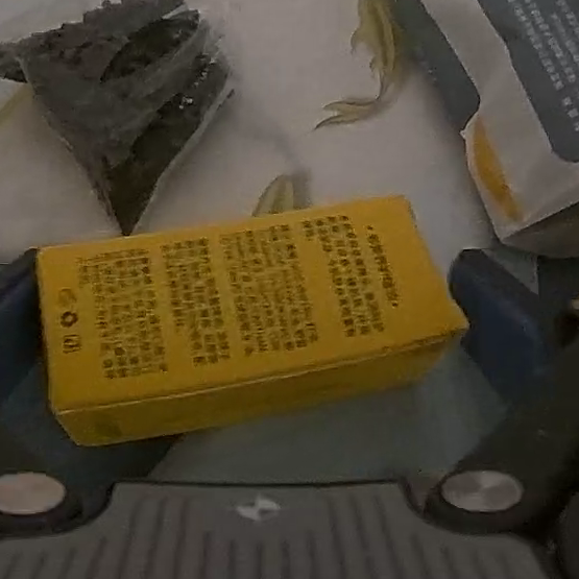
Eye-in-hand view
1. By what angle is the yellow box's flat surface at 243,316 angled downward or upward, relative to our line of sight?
upward by 21°
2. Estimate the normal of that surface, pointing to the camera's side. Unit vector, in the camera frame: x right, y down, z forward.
[0.07, -0.39, -0.92]
